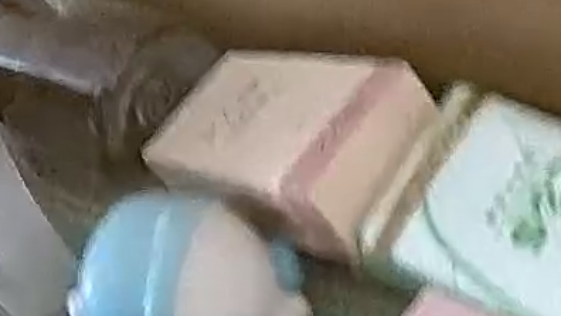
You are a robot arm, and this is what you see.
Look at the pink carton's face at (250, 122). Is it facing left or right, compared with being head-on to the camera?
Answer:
left
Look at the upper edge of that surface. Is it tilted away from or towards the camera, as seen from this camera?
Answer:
away from the camera
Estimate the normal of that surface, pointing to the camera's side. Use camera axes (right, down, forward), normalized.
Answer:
(-0.57, -0.66, -0.50)
